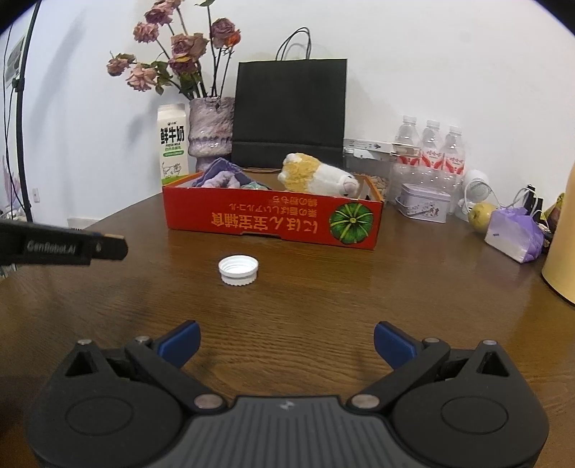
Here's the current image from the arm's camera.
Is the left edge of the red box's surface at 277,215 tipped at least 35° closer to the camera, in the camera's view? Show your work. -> Normal (right, down, forward): [-0.18, 0.41, -0.89]
Result: No.
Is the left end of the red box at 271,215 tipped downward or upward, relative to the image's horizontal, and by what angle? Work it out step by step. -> Ends: left 161,206; right 380,229
Result: 6° upward.
